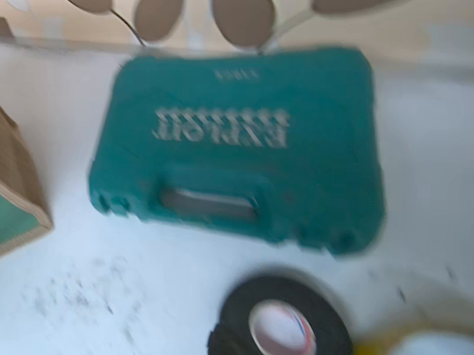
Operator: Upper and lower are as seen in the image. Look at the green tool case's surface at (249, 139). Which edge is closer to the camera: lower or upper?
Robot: Lower.
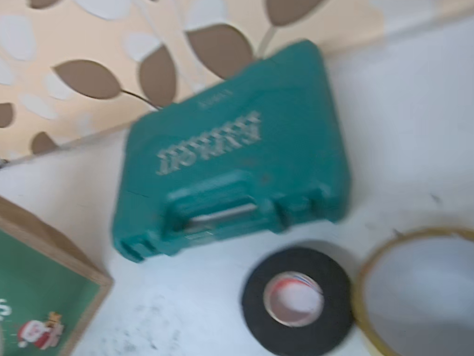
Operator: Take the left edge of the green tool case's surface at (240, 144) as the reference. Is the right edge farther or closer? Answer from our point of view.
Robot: Closer.
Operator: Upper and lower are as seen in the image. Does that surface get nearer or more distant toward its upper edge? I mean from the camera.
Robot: More distant.
